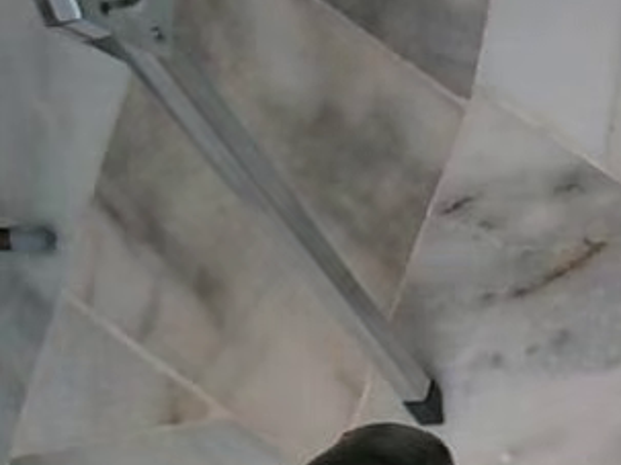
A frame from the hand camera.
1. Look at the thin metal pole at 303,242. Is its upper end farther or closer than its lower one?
closer
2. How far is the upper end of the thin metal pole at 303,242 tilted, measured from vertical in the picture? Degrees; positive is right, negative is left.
-38
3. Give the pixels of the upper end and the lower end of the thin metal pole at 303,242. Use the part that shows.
132,23 and 443,420
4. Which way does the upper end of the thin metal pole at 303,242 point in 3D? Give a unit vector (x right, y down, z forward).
[-0.45, -0.64, -0.62]
